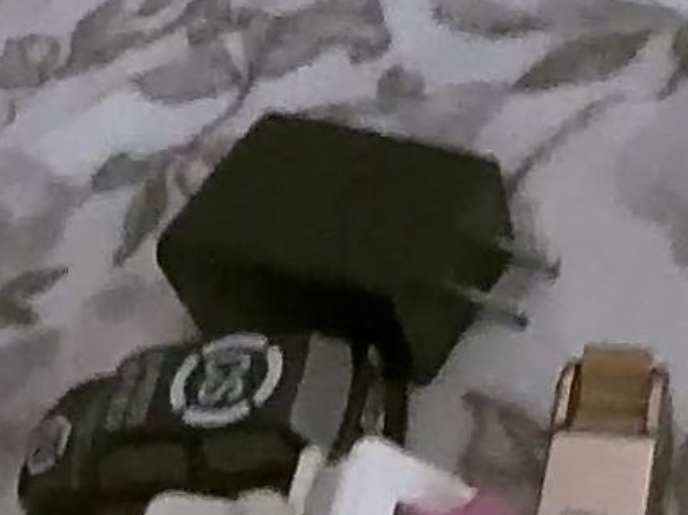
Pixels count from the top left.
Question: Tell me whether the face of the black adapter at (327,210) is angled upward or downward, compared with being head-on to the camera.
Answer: Up.

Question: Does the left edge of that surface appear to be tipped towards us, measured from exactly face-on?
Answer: No.

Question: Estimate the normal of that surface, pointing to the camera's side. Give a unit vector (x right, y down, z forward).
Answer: (-0.22, -0.65, -0.73)

